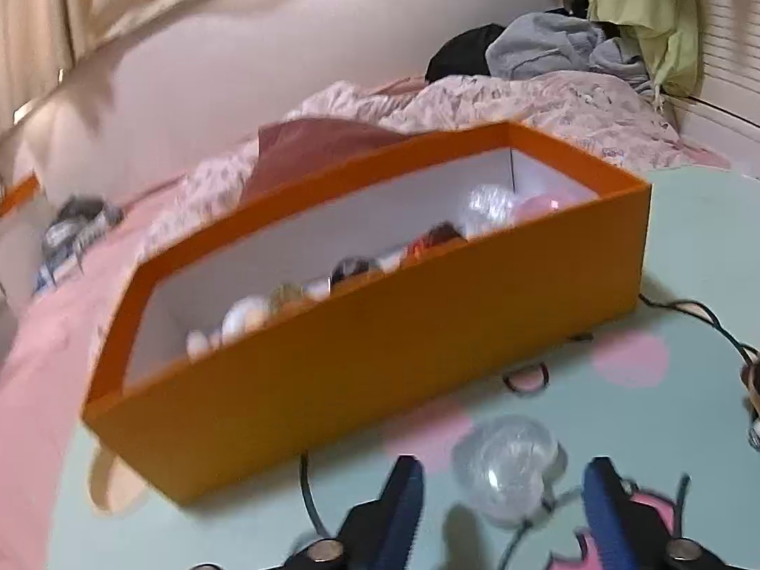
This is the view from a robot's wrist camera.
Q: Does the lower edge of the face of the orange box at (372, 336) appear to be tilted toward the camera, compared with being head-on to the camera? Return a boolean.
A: False
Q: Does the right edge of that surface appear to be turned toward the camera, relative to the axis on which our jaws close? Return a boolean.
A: False
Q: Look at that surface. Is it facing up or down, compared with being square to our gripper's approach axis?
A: Down.
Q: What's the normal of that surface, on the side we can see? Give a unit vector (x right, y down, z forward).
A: x=0.22, y=0.51, z=-0.83
